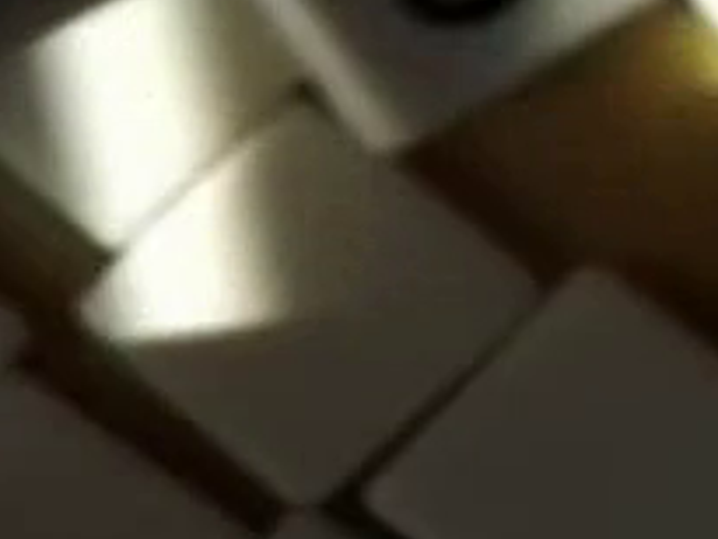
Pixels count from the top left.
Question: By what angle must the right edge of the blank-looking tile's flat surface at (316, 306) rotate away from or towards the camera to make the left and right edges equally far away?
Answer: Turn it towards the camera by 5°

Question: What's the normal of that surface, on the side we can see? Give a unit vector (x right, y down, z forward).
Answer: (0.10, 0.00, -1.00)

